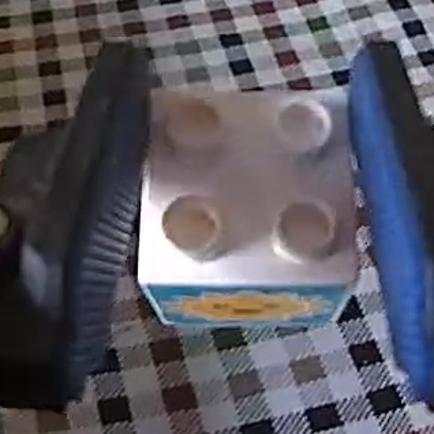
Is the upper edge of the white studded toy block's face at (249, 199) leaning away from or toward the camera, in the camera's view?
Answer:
away from the camera
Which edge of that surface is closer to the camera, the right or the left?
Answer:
the left edge
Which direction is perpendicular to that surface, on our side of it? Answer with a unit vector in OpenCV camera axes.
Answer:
[0.10, -0.16, -0.98]
